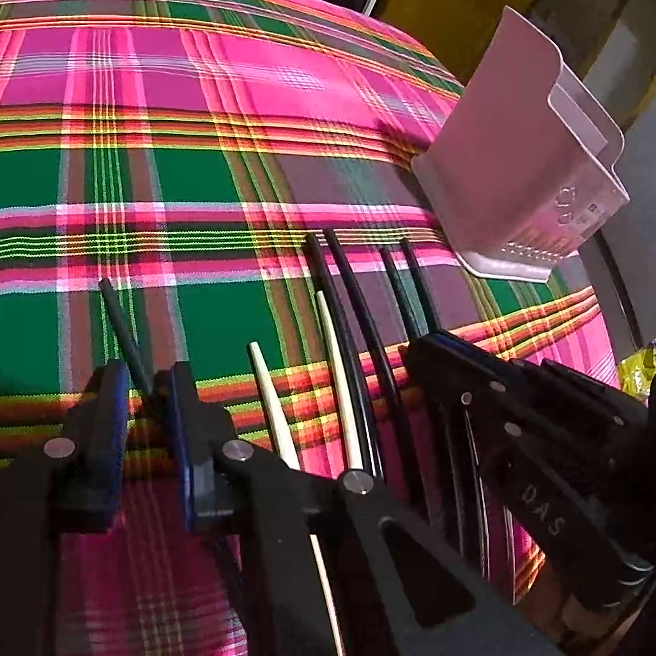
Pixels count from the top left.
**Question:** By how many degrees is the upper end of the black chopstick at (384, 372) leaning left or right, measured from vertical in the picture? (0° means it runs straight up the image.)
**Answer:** Left by 18°

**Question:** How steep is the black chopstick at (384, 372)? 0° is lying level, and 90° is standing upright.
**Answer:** 1°

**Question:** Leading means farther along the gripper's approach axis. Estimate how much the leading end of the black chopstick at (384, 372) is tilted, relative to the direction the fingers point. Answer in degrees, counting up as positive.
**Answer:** 47

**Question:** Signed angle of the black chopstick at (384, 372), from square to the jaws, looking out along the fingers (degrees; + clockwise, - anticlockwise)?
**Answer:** -16

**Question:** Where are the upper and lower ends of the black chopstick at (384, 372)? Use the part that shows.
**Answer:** (326, 228) and (422, 520)

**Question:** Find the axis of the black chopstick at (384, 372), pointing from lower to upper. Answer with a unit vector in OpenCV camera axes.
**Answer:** (-0.35, -0.92, 0.20)

